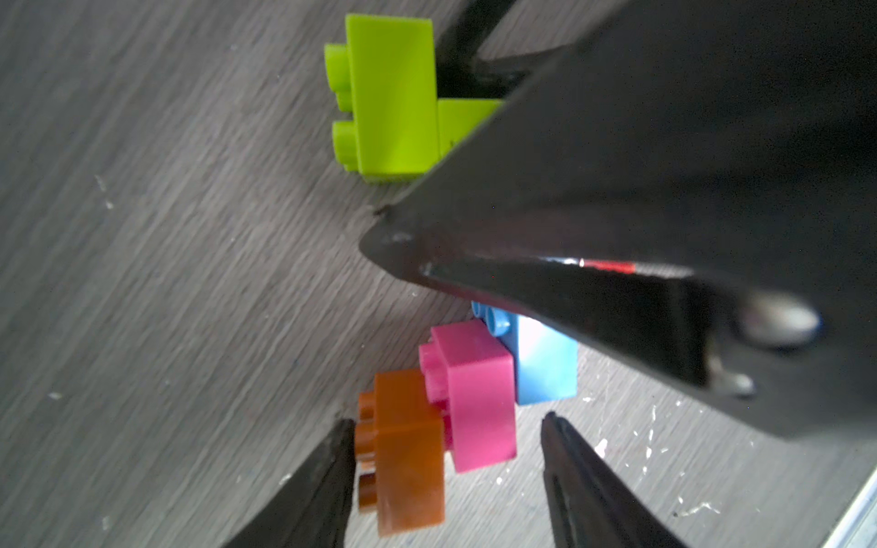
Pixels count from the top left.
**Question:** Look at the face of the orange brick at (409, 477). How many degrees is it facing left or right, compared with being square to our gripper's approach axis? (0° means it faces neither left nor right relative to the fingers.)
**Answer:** 12 degrees right.

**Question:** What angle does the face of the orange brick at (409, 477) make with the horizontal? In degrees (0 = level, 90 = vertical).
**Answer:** 7 degrees.

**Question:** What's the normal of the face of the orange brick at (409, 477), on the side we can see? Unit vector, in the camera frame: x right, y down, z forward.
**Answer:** (0.17, 0.06, -0.98)

